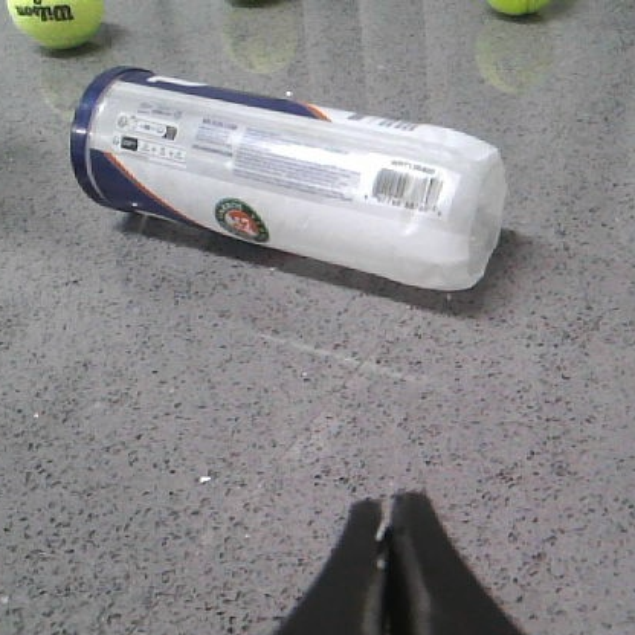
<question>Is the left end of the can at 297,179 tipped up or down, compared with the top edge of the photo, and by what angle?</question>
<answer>14° up</answer>
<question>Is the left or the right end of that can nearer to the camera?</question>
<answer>right</answer>
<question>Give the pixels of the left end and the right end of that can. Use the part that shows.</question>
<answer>72,123 and 500,229</answer>
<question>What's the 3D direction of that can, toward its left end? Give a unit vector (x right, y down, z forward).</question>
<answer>(-0.89, -0.27, 0.38)</answer>
